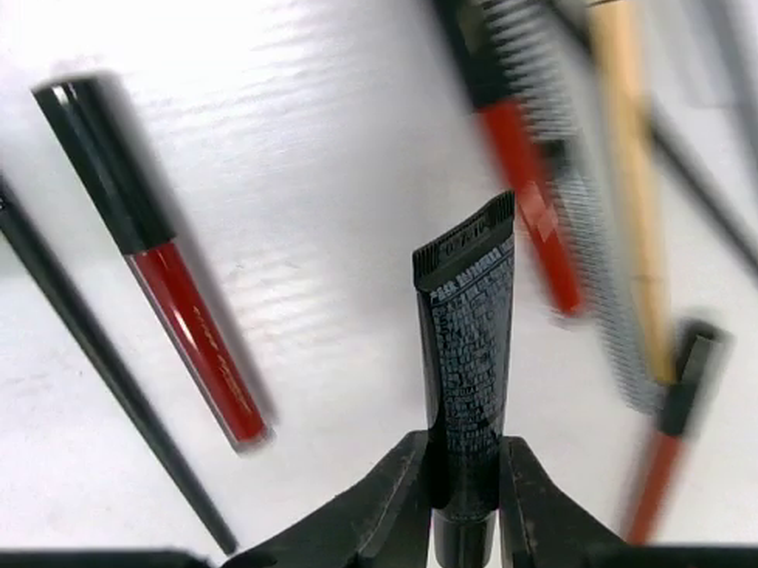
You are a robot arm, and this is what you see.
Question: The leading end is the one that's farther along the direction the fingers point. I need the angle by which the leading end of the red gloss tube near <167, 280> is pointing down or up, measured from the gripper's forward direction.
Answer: Up by 72°

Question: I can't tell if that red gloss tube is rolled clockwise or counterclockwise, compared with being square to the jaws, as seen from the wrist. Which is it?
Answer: Counterclockwise

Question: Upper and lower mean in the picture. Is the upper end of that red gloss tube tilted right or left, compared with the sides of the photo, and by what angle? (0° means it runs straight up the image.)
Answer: Left by 28°

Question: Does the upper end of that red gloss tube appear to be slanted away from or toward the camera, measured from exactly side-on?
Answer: Toward

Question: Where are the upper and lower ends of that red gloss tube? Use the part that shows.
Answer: <63, 81> and <252, 444>

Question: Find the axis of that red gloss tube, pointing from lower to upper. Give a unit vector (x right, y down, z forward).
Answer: (-0.28, -0.89, -0.35)

